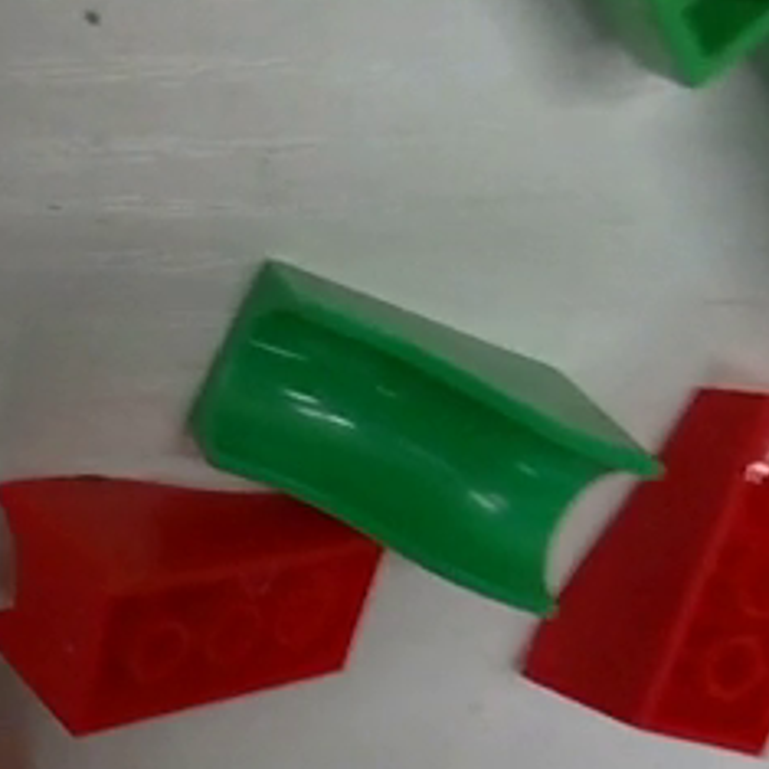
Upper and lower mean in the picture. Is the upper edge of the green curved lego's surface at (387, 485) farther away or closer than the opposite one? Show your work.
Normal (right, down, forward): (0.12, 0.15, -0.98)
Result: Closer
